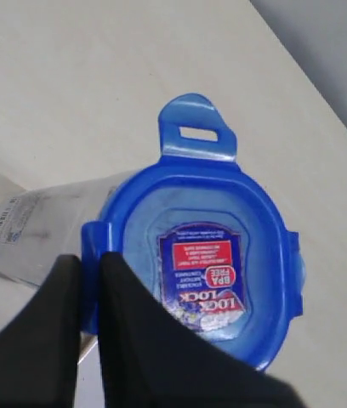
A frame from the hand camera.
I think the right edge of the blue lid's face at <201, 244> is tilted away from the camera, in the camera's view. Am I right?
yes
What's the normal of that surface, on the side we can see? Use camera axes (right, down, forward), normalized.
(0.63, -0.05, -0.77)
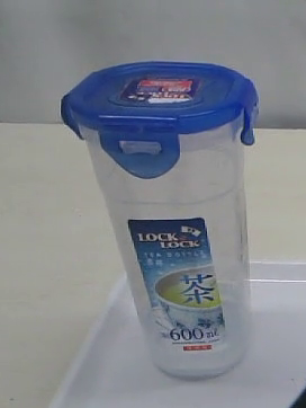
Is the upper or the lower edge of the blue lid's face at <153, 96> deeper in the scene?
the upper edge
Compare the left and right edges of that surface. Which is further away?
the left edge
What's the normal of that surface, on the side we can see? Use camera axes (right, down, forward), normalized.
(-0.14, -0.85, -0.50)
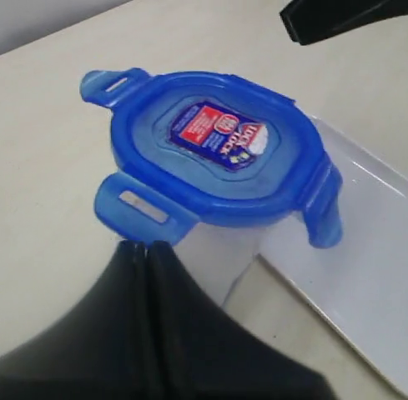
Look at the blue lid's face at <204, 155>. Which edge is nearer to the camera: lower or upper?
the lower edge
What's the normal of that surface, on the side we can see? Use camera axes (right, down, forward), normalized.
(0.16, -0.63, -0.76)
